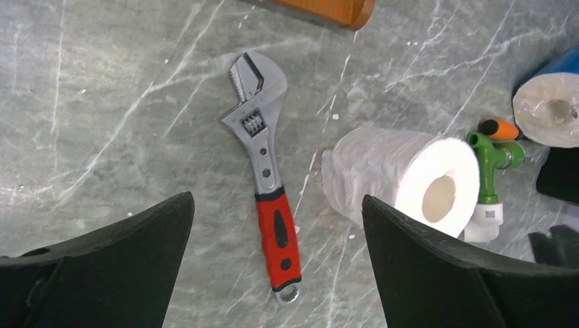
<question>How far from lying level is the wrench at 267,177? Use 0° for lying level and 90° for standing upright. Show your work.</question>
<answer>Ends: lower 287,305; upper 249,52
Axis, upper to lower (right, down, forward): [0.12, 0.96, 0.26]
Up: [0.42, 0.20, -0.88]
Result: 0°</answer>
